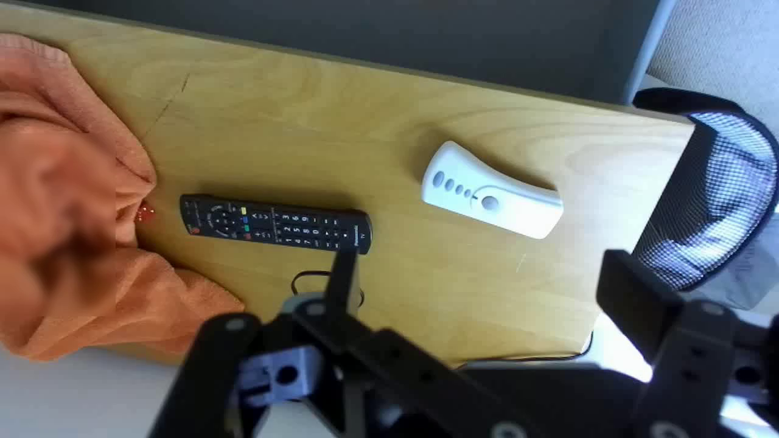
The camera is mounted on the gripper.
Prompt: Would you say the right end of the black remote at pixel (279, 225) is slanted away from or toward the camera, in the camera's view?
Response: toward the camera

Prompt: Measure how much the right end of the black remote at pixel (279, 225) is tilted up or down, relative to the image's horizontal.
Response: down by 6°

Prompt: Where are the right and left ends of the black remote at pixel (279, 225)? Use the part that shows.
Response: (372, 235) and (177, 213)

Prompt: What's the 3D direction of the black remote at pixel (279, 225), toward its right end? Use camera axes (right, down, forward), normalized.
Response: (0.98, 0.10, -0.15)

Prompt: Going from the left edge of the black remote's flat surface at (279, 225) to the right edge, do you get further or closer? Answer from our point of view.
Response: closer

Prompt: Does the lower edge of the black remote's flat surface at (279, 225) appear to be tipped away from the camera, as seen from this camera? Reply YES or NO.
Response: YES

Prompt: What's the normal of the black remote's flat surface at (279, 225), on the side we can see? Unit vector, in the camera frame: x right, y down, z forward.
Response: (-0.18, 0.49, -0.85)

